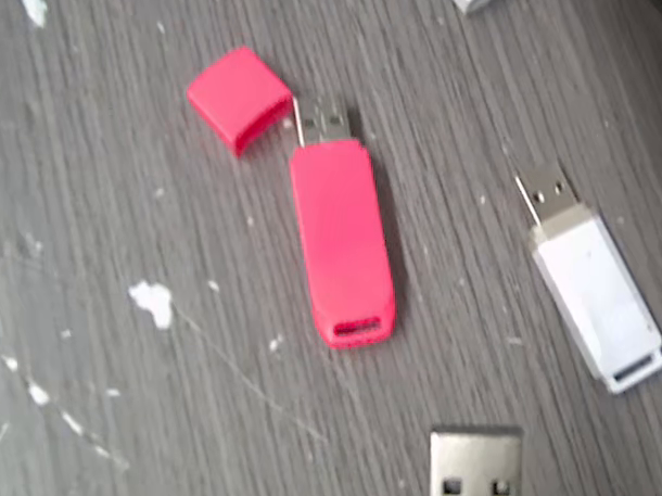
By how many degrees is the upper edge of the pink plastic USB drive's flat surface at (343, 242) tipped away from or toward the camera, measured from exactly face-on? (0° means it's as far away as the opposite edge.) 16 degrees away
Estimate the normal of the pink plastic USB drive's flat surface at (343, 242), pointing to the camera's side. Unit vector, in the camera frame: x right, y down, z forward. [-0.01, -0.27, -0.96]
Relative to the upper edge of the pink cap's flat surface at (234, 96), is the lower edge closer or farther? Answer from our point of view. closer
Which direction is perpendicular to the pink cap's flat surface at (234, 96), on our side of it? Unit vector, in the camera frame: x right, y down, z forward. [-0.06, -0.30, -0.95]
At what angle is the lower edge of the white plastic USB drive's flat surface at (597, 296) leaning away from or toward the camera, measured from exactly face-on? 8 degrees toward
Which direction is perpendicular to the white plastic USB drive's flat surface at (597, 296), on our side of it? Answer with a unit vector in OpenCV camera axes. [-0.09, -0.19, -0.98]
